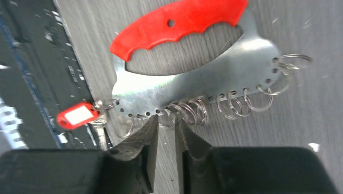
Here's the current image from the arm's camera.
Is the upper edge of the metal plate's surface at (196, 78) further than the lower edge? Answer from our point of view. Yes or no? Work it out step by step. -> Normal (right, down, forward): x=-0.15, y=0.27, z=-0.95
Result: no
